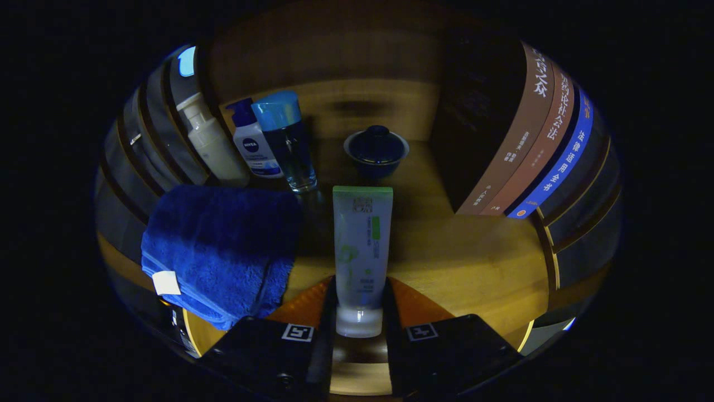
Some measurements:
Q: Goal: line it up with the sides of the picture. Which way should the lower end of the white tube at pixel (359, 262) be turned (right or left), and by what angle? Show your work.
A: Ends: lower (358, 338); upper (361, 186)
Result: Turn it 1° right
